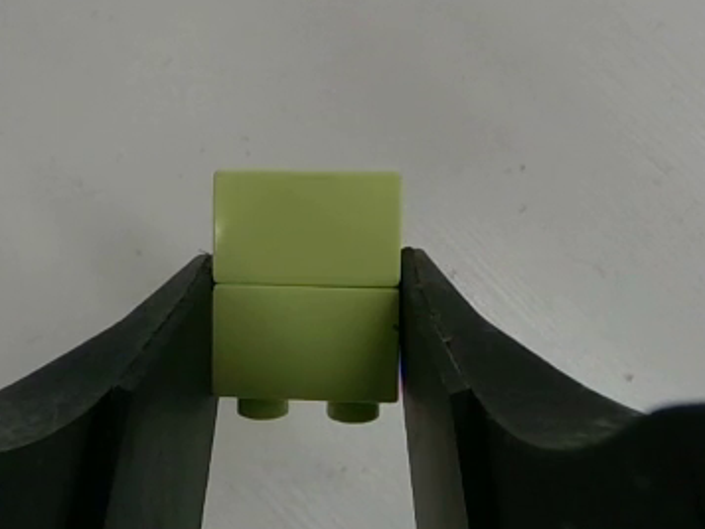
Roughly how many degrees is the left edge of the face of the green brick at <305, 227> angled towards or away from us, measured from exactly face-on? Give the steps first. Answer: Normal (right, down, forward): (-0.02, 0.07, -1.00)
Result: away from us by 5 degrees
